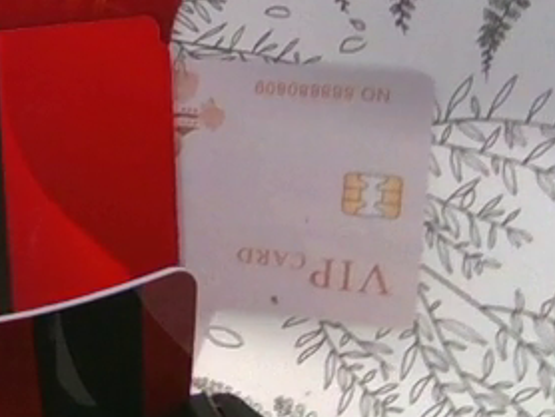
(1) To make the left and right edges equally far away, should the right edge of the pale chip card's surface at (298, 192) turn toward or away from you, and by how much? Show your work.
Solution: Normal (right, down, forward): [0.08, 0.07, -0.99]
Result: turn it toward me by 6°
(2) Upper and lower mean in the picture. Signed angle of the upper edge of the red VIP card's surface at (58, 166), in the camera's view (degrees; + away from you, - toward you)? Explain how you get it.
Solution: Normal (right, down, forward): [0.10, 0.08, -0.99]
Result: -2
